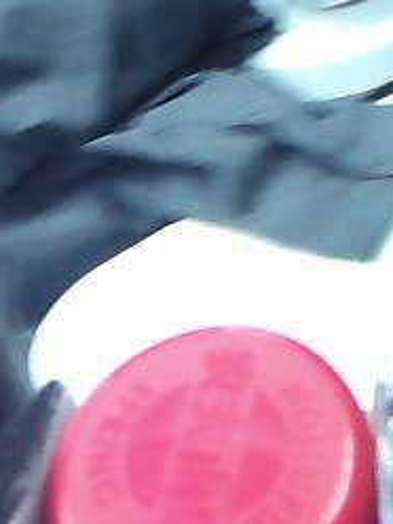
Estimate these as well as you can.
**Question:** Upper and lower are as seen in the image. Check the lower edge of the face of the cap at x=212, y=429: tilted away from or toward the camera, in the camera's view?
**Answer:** Toward the camera

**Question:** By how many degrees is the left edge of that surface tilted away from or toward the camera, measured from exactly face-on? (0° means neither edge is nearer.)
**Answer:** Away from the camera by 3°

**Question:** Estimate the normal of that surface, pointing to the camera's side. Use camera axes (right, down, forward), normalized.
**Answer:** x=-0.06, y=-0.57, z=-0.82

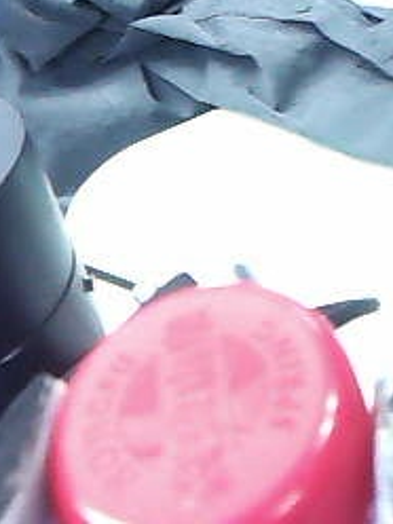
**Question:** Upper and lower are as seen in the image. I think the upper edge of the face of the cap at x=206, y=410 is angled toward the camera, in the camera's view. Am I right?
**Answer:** No

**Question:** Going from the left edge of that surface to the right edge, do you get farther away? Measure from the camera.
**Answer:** No

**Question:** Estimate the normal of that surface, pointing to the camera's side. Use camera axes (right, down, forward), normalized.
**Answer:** x=-0.17, y=-0.68, z=-0.72

